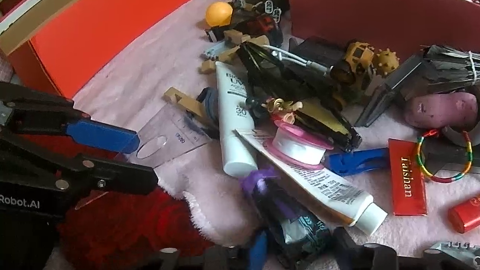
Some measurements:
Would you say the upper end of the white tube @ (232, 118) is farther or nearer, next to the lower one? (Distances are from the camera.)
Farther

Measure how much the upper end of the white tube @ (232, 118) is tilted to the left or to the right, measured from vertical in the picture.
5 deg left

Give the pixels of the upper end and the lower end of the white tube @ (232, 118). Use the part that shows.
(228, 60) and (239, 177)

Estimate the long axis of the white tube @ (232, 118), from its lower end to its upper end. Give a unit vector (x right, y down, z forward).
x=-0.09, y=-0.71, z=0.70

